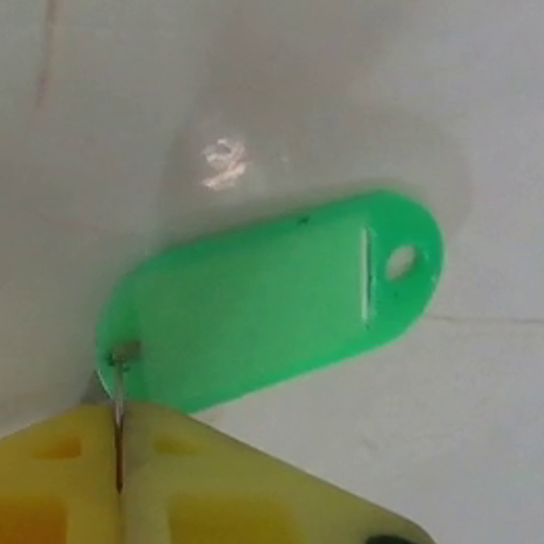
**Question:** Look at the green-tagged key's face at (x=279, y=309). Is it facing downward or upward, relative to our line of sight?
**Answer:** Downward.

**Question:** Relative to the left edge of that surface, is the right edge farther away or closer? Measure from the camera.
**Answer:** Farther away.

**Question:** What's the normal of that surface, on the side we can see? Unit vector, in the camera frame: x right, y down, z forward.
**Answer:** [0.44, 0.47, -0.77]

